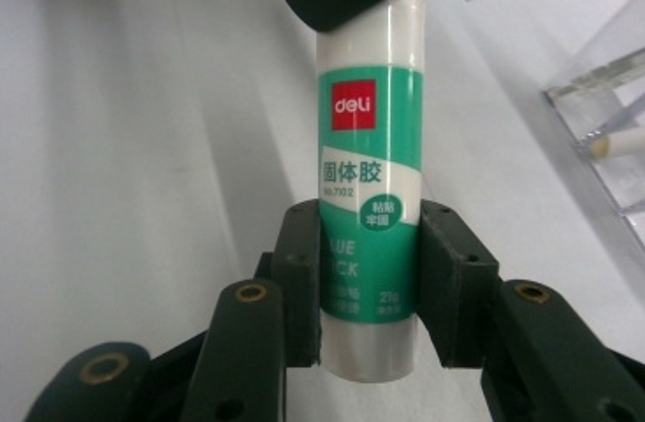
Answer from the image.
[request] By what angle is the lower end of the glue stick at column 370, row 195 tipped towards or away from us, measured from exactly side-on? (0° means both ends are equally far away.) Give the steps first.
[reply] Ends: lower column 366, row 381; upper column 373, row 1
Axis, upper to lower (right, down, forward): (0.00, 0.99, 0.12)
Result: Away by 5°
